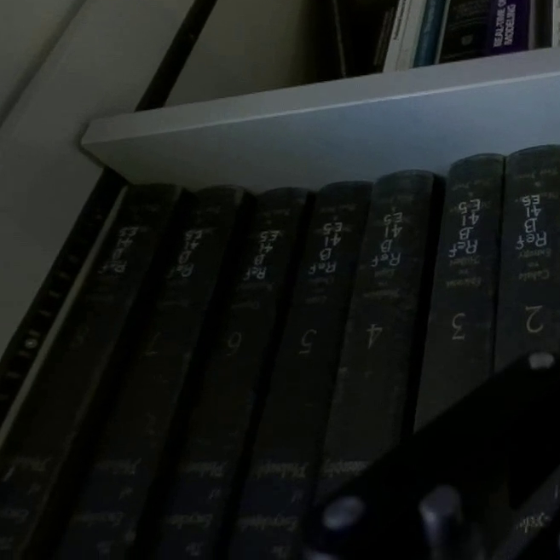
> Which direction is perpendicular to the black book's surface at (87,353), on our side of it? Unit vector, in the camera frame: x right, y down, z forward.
[-0.50, -0.48, -0.72]
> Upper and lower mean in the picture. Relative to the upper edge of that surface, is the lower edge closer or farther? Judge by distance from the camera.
Closer
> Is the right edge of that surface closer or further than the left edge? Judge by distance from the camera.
Closer
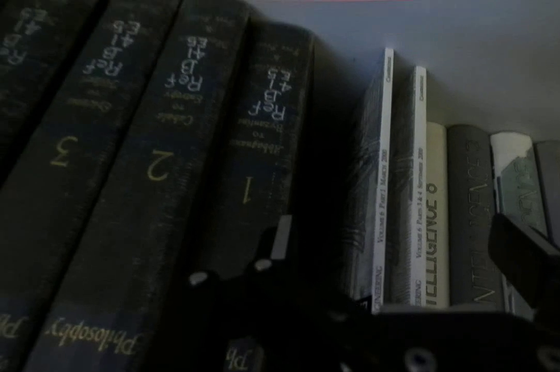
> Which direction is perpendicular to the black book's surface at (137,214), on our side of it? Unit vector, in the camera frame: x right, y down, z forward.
[-0.04, -0.42, -0.91]
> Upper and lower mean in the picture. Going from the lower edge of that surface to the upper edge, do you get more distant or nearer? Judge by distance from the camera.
More distant
